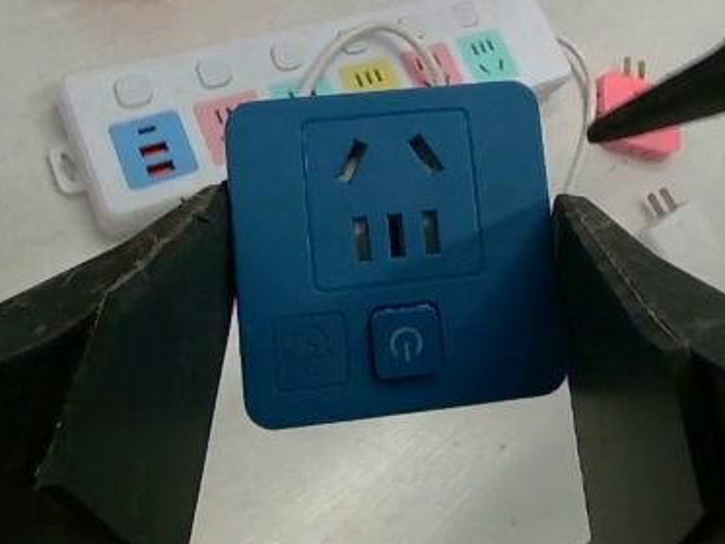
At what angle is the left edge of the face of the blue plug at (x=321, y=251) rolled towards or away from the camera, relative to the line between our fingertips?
5 deg towards.
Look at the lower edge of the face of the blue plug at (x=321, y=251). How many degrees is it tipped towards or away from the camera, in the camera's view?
2 deg towards.
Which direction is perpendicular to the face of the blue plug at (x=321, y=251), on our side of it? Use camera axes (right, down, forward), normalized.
(0.00, -0.01, -1.00)
